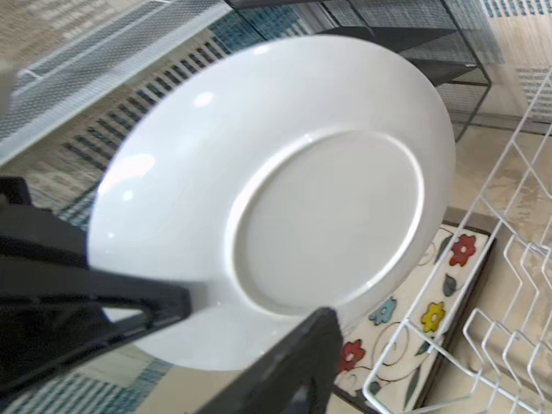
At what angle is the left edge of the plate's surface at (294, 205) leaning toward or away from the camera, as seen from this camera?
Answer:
toward by 11°
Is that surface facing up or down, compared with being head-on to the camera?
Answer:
down
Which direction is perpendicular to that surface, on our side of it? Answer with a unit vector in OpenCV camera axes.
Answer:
[0.14, 0.38, -0.91]
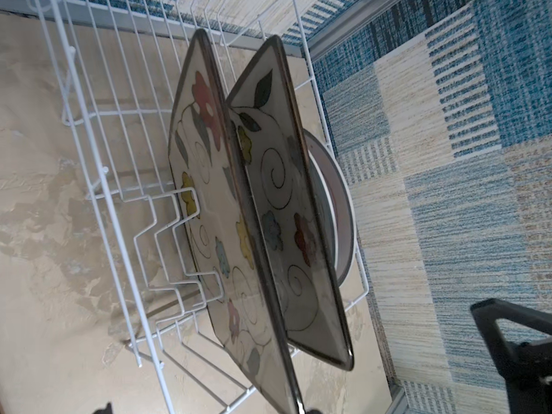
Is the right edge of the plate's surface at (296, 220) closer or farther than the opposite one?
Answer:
closer
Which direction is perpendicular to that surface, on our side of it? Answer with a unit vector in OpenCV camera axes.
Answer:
[-0.88, 0.20, -0.43]
